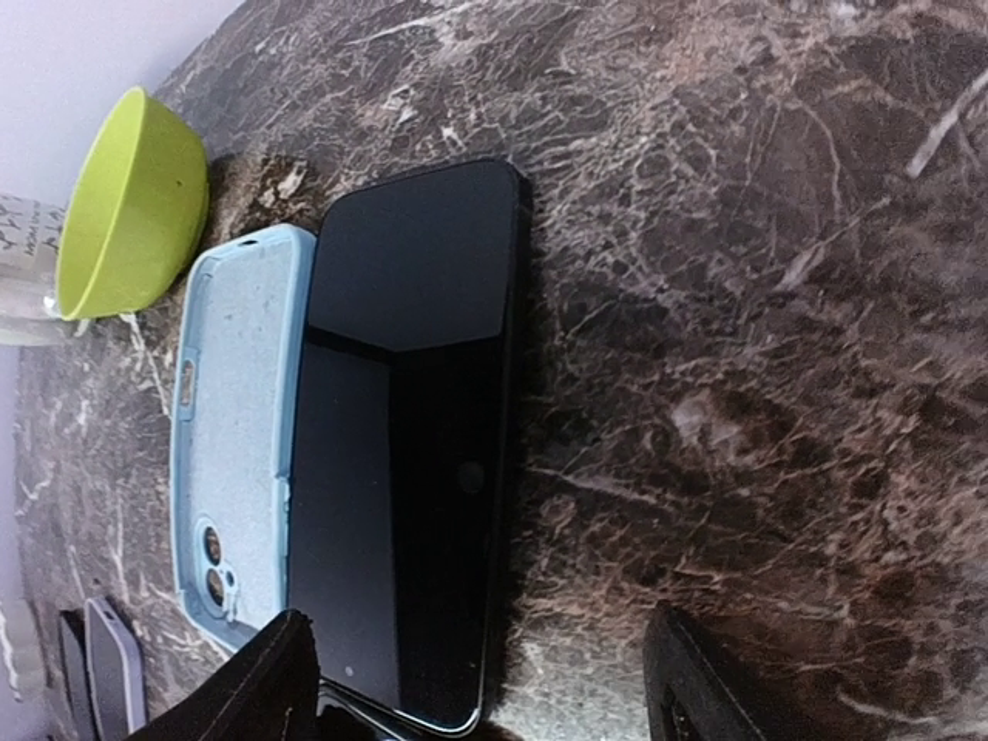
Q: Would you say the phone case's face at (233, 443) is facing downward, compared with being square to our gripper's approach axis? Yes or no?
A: no
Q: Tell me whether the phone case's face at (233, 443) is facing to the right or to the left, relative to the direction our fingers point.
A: to the left
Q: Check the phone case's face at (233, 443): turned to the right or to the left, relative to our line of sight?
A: to the left
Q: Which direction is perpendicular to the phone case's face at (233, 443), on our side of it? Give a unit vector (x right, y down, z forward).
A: (-0.51, -0.11, -0.86)
